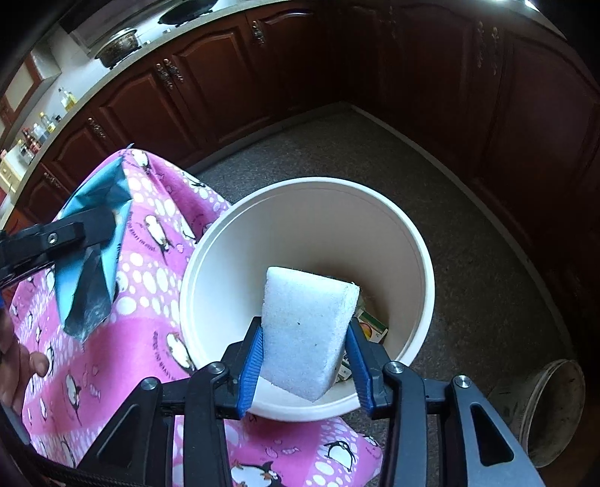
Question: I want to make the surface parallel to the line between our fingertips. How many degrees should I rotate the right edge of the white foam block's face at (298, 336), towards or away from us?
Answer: turn it away from us by 23 degrees

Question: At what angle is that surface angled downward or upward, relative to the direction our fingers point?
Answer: up by 19 degrees

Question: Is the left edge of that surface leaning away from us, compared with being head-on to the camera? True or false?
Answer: true

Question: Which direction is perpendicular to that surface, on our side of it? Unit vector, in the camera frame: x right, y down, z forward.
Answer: (-0.40, -0.15, -0.90)

